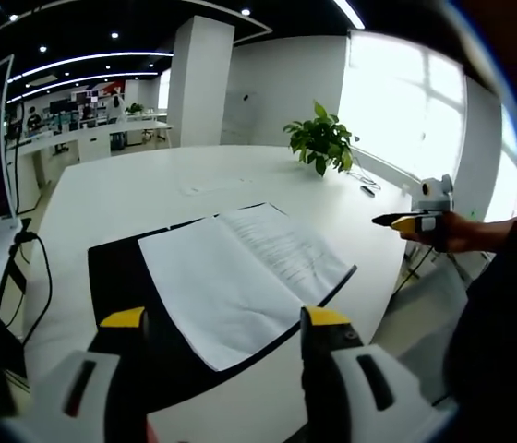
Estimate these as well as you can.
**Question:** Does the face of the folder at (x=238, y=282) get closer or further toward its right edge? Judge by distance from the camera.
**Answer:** further

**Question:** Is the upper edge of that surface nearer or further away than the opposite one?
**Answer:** further away

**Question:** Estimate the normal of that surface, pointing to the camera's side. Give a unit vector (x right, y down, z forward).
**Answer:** (0.17, -0.82, -0.54)

